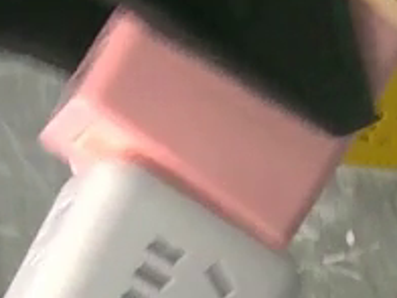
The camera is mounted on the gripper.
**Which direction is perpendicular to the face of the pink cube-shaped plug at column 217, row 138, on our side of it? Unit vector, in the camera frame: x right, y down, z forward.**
x=0.30, y=-0.06, z=-0.95

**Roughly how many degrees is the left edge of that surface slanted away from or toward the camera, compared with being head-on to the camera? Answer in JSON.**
{"direction": "toward", "degrees": 19}

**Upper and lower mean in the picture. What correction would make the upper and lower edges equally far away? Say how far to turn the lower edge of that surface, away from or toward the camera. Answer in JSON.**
{"turn": "away", "degrees": 4}

